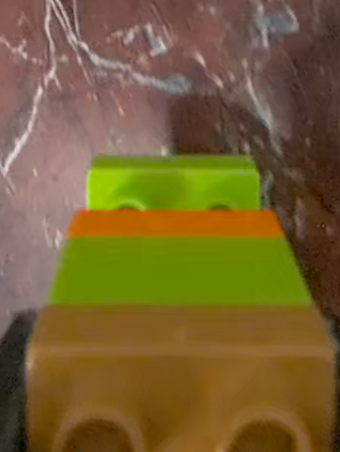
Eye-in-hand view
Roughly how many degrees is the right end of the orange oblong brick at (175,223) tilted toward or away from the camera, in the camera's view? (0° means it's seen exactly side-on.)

2 deg away from the camera

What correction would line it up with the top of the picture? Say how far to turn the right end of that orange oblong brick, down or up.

0 deg

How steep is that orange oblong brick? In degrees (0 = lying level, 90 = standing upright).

33 deg

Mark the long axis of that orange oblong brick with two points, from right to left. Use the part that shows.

(282,223) and (68,223)

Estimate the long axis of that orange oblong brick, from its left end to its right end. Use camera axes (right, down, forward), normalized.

x=1.00, y=0.00, z=0.02

